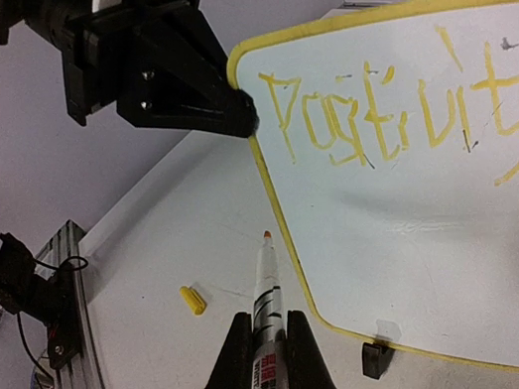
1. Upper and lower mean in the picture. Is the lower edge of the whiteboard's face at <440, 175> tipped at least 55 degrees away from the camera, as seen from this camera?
Nope.
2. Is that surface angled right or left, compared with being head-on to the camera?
Left.
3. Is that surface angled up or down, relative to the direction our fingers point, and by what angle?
Down by 7 degrees.
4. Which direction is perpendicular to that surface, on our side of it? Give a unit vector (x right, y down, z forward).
(-0.58, 0.54, -0.61)
